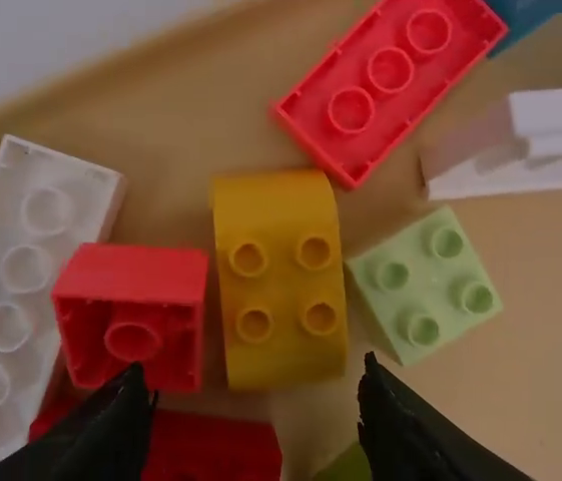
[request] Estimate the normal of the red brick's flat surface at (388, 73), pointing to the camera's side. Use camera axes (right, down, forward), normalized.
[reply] [0.14, -0.05, -0.99]
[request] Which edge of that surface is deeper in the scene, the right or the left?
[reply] right
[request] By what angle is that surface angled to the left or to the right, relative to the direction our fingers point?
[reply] 4° right
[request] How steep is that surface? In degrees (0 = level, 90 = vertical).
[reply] 2°
